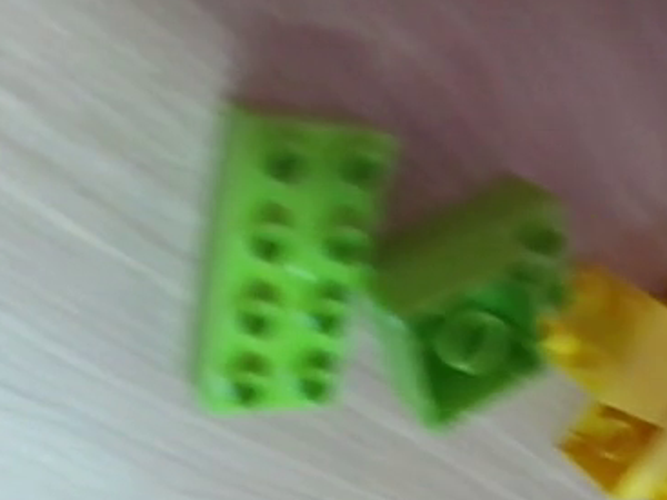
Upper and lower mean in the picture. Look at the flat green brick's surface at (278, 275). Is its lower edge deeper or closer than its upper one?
Deeper.
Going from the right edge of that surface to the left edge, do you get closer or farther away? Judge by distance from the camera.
Closer.
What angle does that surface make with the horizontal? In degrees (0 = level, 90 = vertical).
3 deg.
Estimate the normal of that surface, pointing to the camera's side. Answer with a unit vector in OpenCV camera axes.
(0.36, 0.35, -0.86)
